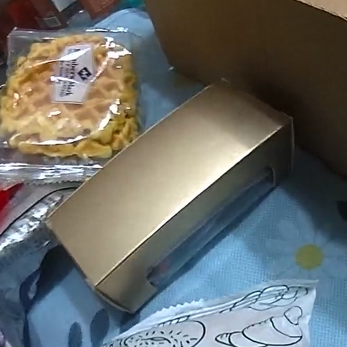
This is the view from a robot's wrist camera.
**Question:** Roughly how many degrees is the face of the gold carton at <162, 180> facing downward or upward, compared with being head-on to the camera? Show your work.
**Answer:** Normal (right, down, forward): (-0.28, -0.57, -0.78)
Result: Up by 35°

